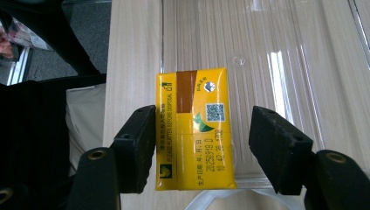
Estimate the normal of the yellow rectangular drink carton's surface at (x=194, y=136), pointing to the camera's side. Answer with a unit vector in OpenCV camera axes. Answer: [-0.12, -0.25, -0.96]
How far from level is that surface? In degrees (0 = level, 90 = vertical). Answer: 2°.
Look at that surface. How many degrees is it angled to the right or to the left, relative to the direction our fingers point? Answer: Left by 9°.
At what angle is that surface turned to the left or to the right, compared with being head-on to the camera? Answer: Left by 4°.
